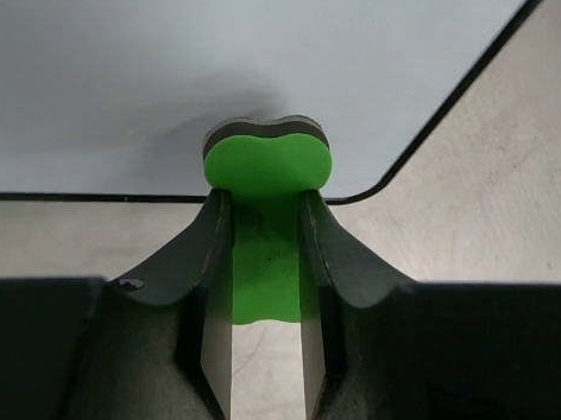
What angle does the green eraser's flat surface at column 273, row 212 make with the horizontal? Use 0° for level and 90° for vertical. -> 19°.
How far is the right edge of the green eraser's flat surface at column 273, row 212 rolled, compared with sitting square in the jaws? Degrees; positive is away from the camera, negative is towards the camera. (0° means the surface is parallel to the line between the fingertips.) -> 3
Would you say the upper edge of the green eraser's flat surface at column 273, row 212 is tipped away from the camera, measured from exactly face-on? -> No.
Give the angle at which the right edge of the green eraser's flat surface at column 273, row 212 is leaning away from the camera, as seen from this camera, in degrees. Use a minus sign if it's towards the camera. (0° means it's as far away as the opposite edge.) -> 3
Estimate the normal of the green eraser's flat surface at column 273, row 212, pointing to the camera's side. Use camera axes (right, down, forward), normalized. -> [0.06, 0.49, -0.87]
